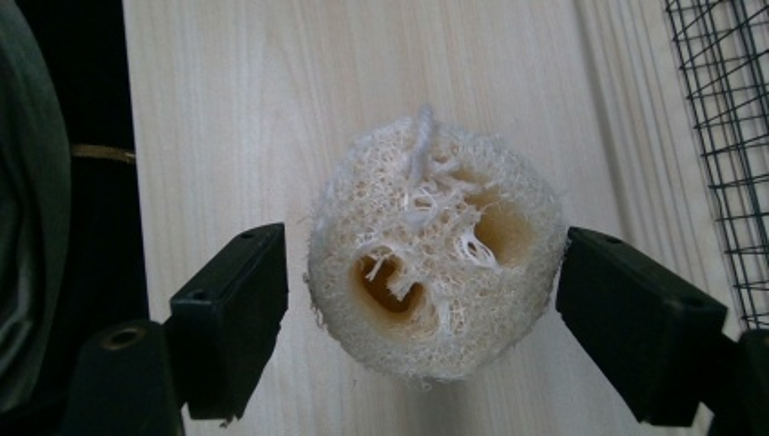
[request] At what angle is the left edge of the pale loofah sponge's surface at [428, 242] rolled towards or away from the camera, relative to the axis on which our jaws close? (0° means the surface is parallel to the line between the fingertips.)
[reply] Away by 2 degrees.
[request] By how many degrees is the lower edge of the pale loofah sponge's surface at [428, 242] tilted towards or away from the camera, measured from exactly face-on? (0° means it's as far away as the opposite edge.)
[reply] Away by 3 degrees.
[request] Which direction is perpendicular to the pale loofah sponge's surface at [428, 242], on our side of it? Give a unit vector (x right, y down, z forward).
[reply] [-0.02, 0.00, -1.00]
